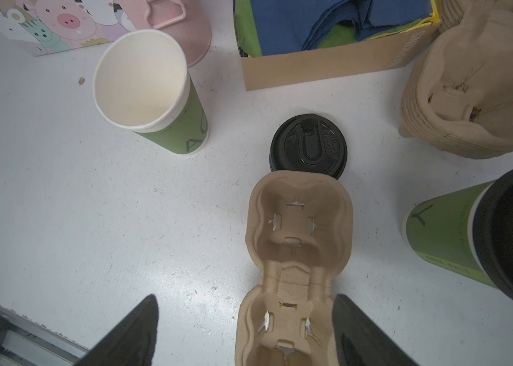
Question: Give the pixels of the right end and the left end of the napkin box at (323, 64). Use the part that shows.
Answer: (434, 46) and (242, 77)

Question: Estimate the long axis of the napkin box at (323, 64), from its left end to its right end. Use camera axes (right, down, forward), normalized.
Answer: [0.99, -0.11, 0.04]

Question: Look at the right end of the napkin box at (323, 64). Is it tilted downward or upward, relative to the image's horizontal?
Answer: upward

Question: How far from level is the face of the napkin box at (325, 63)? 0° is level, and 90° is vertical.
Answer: 89 degrees

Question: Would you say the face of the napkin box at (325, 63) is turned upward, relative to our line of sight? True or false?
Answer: false

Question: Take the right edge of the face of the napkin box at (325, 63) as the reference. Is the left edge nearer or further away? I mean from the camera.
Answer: nearer

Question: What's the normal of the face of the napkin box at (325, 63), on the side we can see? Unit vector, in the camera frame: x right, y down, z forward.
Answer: [0.11, 0.98, -0.17]

